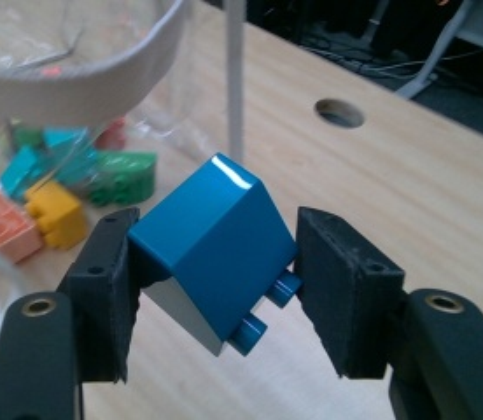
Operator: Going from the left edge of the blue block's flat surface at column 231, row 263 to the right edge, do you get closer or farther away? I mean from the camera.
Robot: Farther away
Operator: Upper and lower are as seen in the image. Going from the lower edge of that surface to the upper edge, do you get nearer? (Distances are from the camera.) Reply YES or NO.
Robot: YES
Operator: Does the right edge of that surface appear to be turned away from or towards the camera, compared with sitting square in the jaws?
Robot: Away
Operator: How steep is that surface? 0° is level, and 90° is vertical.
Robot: 50°
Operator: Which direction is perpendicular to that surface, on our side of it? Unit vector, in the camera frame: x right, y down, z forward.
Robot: x=0.64, y=0.08, z=-0.76
